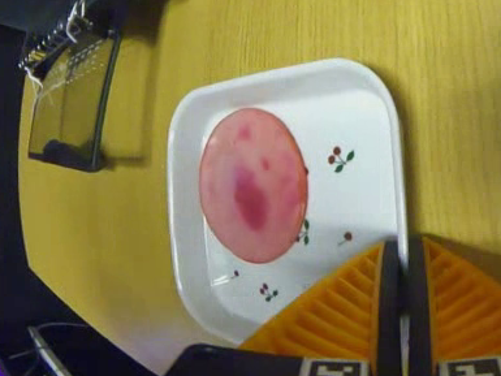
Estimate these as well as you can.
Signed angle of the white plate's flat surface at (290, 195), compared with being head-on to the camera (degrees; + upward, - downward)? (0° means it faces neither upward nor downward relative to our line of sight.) -6
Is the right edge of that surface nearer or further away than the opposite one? nearer
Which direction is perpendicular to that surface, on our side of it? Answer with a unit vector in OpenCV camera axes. x=-0.73, y=0.05, z=-0.68
